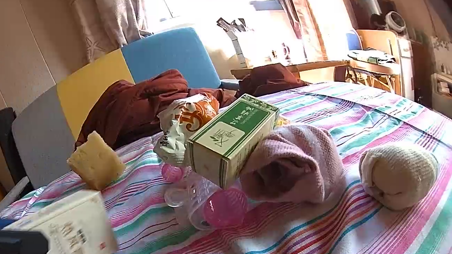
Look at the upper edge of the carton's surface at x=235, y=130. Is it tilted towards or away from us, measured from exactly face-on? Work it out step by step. Normal (right, down, forward): x=-0.01, y=-0.76, z=-0.65
Result: away
